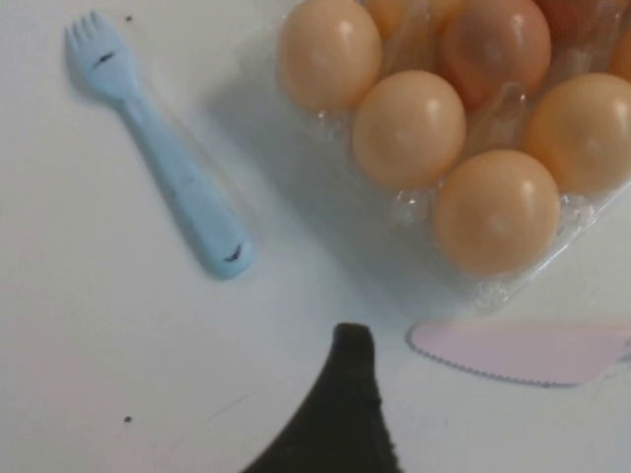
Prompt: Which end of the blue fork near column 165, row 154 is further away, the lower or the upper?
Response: the upper end

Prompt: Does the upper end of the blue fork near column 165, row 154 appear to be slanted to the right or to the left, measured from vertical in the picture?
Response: to the left

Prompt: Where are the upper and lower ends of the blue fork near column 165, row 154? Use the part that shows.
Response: column 79, row 19 and column 241, row 273

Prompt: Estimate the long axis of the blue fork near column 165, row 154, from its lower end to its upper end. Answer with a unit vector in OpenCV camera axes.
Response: (-0.54, -0.79, 0.29)

